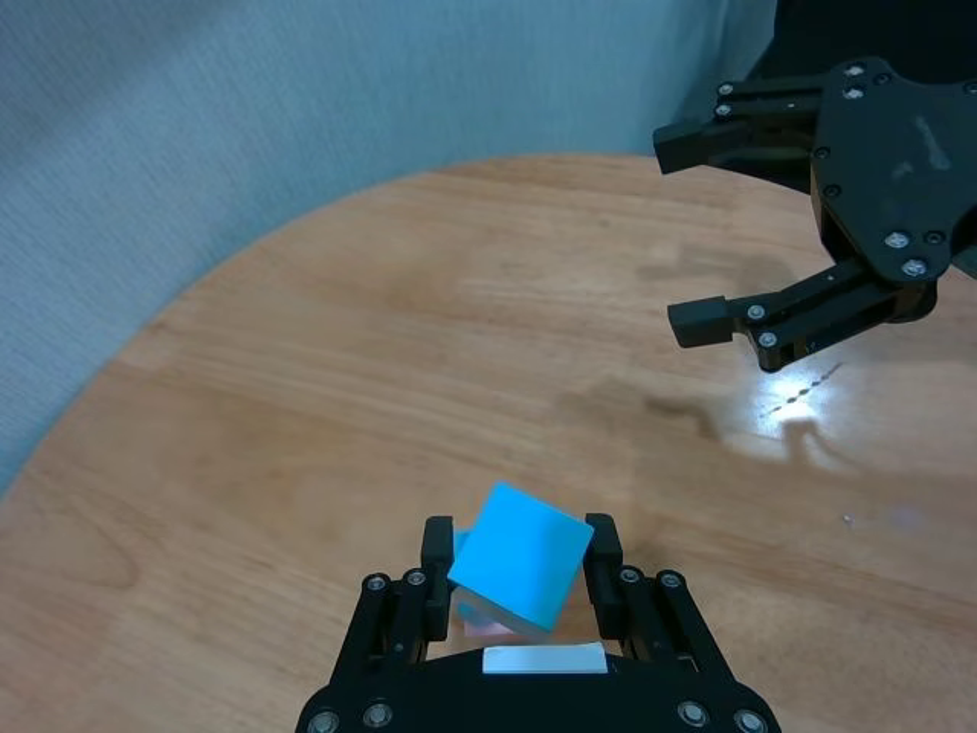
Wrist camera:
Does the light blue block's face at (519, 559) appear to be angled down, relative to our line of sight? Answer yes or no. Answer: No.
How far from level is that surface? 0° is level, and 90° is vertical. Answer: 9 deg.
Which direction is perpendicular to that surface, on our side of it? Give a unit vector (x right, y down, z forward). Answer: [0.02, -0.50, -0.87]
